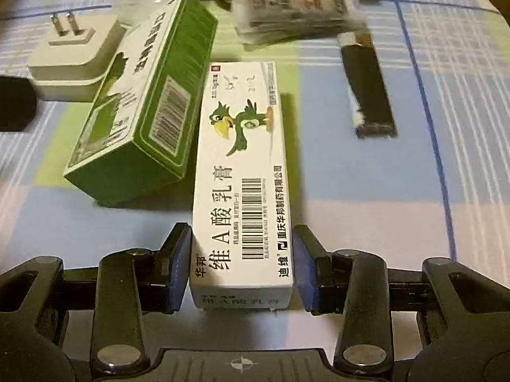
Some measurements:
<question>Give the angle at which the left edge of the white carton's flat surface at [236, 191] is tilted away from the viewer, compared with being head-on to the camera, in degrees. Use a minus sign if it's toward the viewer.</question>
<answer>4</answer>
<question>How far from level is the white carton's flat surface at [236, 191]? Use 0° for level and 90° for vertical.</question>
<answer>3°</answer>
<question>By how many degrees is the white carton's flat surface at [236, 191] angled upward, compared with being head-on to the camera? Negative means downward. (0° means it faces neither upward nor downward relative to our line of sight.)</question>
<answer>32</answer>
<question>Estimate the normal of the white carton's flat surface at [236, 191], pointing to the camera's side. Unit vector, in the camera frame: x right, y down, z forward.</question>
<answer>x=-0.02, y=-0.53, z=-0.85</answer>
